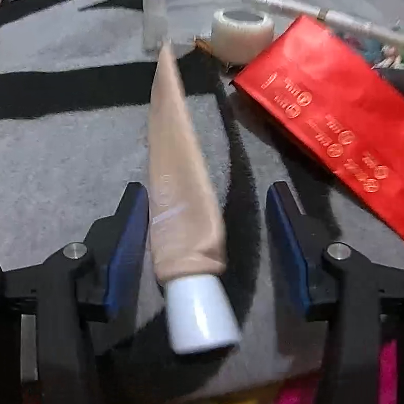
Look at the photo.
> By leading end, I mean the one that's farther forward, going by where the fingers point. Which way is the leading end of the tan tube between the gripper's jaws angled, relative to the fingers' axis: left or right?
Left.
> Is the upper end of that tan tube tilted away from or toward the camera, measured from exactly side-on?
Away.
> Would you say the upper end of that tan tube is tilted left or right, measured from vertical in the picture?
Left.
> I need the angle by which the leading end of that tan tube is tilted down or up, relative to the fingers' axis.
Up by 31°.
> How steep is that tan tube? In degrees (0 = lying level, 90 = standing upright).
2°.
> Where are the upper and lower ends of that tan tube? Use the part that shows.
<162, 44> and <205, 350>
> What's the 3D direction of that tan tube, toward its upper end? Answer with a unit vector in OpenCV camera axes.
(-0.16, -0.88, 0.45)
